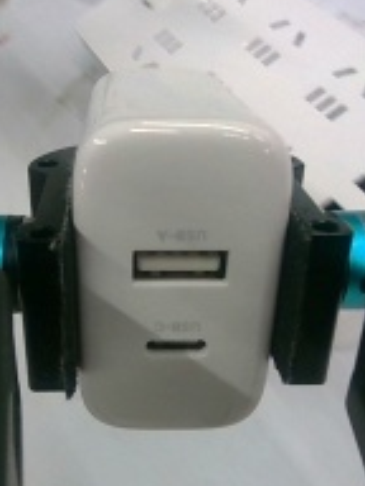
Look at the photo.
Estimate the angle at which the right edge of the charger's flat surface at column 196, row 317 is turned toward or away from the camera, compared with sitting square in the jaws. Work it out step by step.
Normal (right, down, forward): [0.09, 0.39, -0.91]
Line between the fingertips: [0.99, 0.00, 0.13]
Result: toward by 2 degrees
